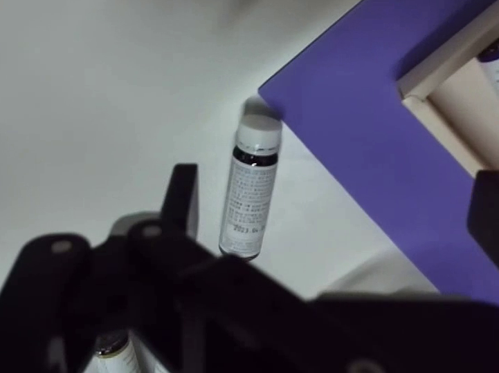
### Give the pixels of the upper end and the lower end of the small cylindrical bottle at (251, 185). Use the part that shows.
(264, 116) and (238, 257)

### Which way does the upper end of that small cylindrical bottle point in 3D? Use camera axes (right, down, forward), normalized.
[0.15, -0.84, -0.52]

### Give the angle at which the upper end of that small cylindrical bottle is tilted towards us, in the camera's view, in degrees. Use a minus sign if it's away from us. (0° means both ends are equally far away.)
32

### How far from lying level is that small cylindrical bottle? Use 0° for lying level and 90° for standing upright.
3 deg

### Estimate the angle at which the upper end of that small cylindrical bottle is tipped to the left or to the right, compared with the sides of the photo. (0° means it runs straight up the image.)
10 deg right

